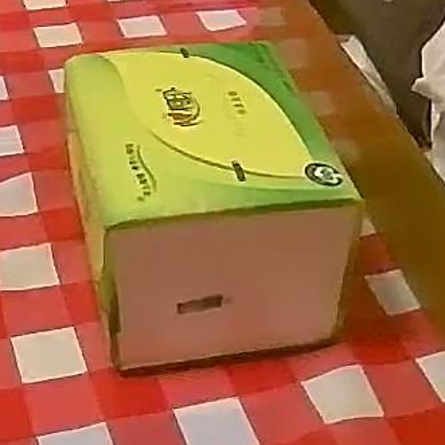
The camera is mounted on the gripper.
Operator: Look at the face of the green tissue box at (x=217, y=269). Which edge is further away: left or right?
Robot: right
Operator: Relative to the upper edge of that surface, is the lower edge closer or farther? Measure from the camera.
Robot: farther
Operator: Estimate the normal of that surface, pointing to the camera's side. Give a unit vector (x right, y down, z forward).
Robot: [0.24, 0.60, -0.76]
